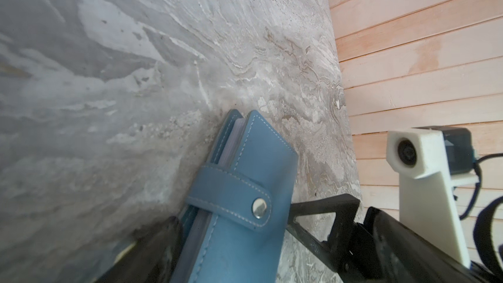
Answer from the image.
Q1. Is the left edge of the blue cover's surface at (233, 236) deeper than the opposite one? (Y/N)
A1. N

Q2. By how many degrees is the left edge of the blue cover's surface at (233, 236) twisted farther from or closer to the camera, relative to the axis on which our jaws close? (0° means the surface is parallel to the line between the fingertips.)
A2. 52° closer

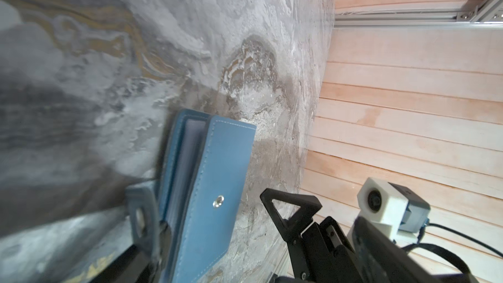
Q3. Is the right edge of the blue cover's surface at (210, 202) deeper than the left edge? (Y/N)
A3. Y

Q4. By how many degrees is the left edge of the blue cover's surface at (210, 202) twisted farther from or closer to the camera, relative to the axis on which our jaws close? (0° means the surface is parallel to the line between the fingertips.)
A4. 63° closer

